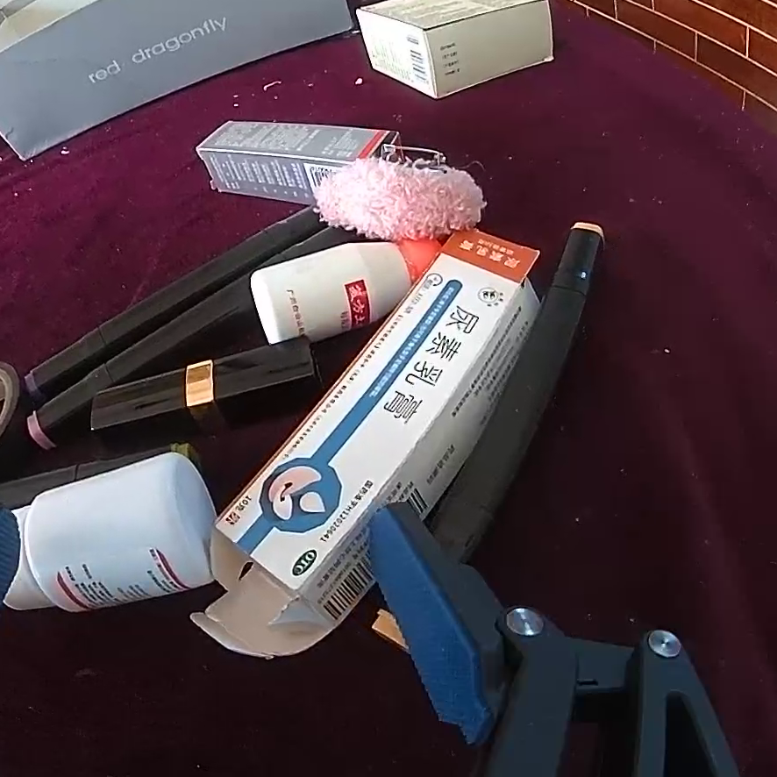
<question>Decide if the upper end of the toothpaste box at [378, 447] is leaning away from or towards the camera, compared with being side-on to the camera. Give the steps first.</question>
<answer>Ends: upper [517, 238]; lower [214, 639]
Axis, lower to upper (right, down, forward): [0.55, -0.72, 0.42]
Result: Away</answer>
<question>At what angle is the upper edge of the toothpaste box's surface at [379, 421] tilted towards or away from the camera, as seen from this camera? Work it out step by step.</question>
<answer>Normal (right, down, forward): [-0.09, -0.58, -0.81]
Result: Away by 32°</answer>
